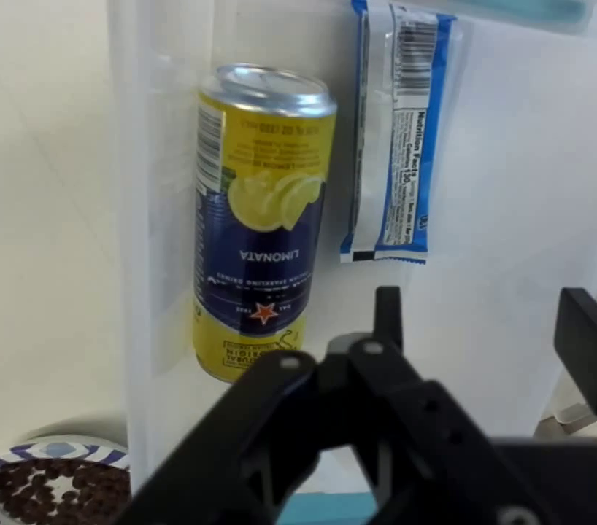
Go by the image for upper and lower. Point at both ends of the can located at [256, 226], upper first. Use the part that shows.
[275, 68] and [236, 381]
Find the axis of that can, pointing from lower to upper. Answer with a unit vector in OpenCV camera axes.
x=0.15, y=-0.89, z=-0.43
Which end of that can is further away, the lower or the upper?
lower
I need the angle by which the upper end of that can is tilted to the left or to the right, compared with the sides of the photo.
7 deg right
